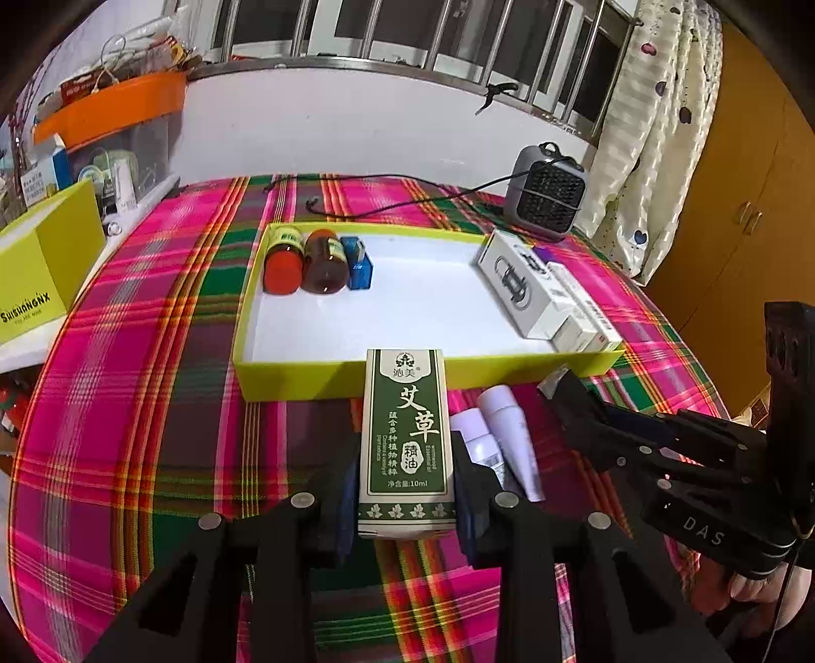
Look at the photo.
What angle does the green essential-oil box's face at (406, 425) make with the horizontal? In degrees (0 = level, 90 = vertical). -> 11 degrees
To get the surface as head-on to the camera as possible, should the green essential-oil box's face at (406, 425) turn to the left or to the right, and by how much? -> turn it to the left by 2 degrees
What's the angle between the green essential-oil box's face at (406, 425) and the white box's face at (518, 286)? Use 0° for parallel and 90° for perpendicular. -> 74 degrees
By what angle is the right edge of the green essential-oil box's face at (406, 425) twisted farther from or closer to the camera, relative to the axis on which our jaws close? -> farther from the camera by 1 degree
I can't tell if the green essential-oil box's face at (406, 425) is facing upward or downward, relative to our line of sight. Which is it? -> upward
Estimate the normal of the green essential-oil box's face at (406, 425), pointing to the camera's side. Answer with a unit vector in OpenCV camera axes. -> (0.03, -0.65, -0.76)
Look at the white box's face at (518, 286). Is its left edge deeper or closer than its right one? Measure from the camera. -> deeper
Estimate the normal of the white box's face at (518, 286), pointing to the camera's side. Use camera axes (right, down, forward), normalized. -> (-0.93, -0.05, -0.36)
